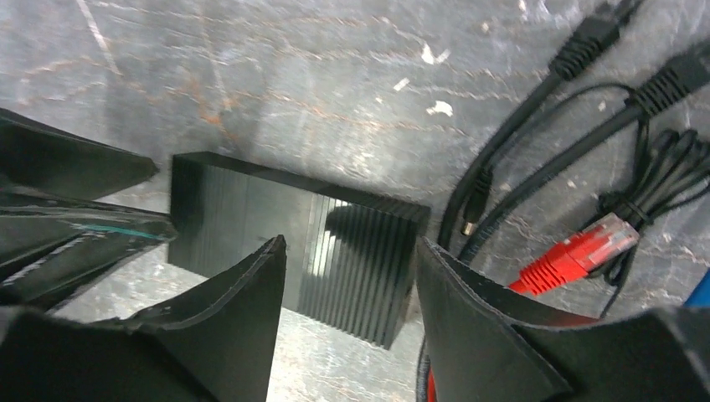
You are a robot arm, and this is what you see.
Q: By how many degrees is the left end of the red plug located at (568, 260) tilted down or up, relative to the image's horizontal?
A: 30° down
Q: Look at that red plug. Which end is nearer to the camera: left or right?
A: right
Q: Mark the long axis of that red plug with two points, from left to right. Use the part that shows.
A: (513, 293) and (629, 224)
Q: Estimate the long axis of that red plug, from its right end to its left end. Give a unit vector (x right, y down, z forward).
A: [-0.64, 0.61, 0.46]
